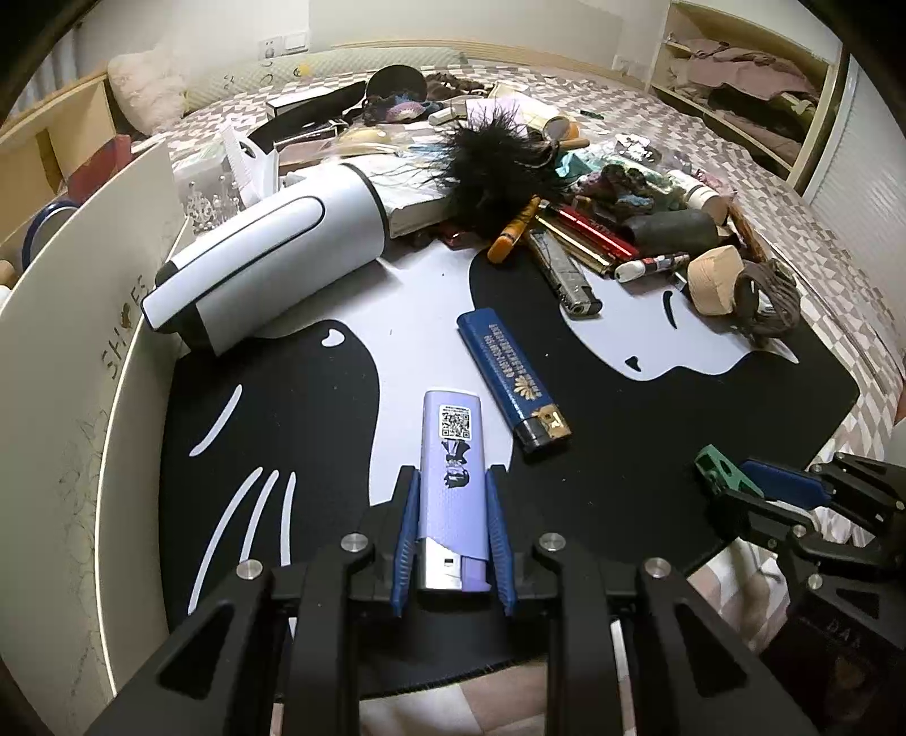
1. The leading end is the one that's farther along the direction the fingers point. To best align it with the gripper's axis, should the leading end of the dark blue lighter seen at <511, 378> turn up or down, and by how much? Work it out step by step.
Ends: upper <468, 310>; lower <552, 447>
Axis, lower to upper (right, down, forward): [-0.38, -0.74, 0.56]
Fingers: [-0.02, -0.21, 0.98]
Result: Turn it 40 degrees down.
